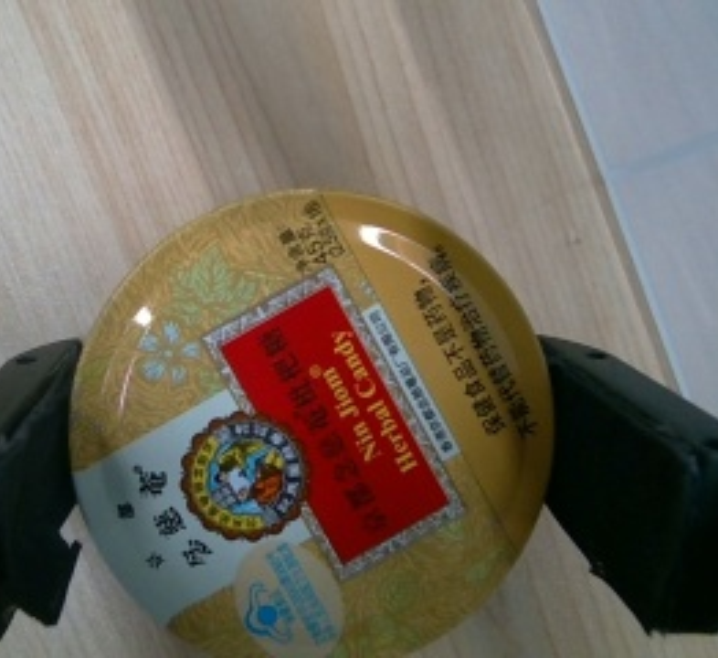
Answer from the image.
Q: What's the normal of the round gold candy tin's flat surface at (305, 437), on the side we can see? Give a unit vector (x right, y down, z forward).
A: x=0.20, y=0.05, z=-0.98
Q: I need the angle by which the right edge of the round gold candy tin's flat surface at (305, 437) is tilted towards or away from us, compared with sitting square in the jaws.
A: Away from us by 1 degree
